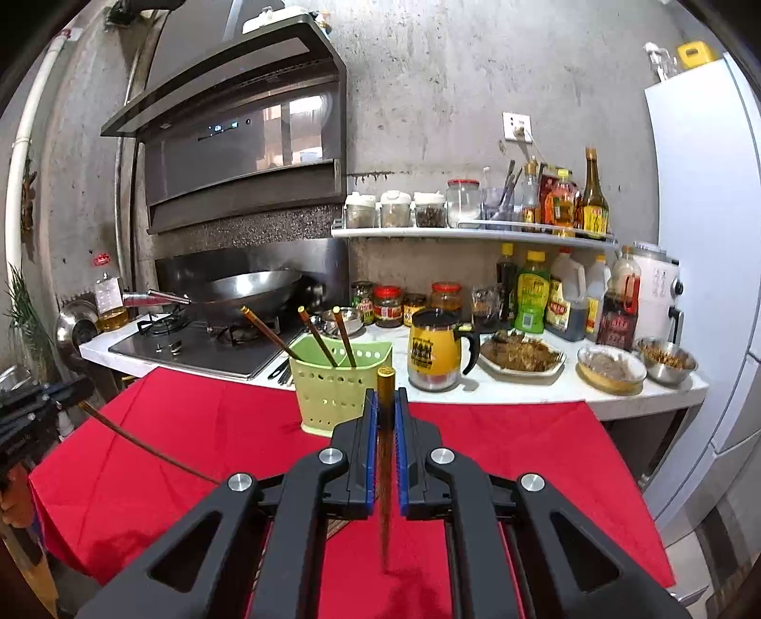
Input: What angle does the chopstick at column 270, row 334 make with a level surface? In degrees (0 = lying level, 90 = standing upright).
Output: 54°
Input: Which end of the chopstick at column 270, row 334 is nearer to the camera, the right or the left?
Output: left
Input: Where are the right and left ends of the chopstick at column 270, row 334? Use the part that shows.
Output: column 300, row 361 and column 241, row 307
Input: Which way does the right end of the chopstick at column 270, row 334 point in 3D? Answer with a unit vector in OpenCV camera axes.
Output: x=0.40, y=0.62, z=0.67
